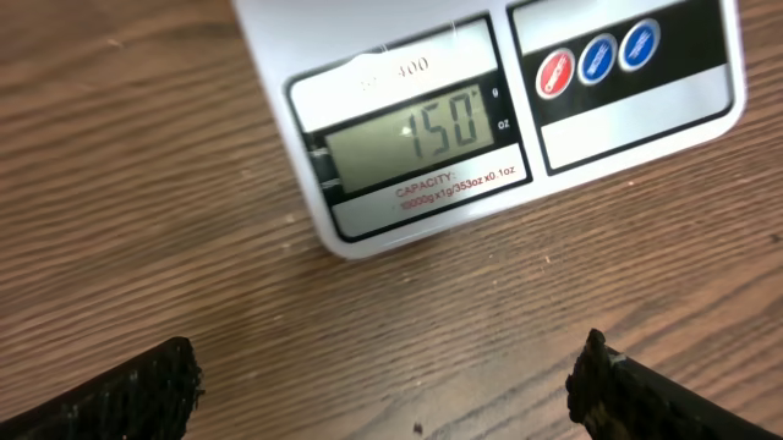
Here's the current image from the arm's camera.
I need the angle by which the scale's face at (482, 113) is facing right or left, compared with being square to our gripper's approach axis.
right by 4 degrees
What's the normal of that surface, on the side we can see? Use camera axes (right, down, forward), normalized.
x=0.06, y=0.19, z=-0.98
